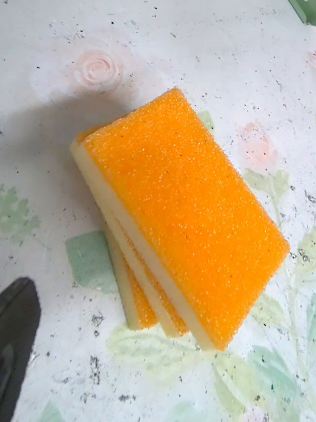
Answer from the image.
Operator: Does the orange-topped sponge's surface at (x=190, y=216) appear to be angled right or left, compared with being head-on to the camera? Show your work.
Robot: Normal (right, down, forward): x=0.38, y=-0.23, z=-0.89
Result: right
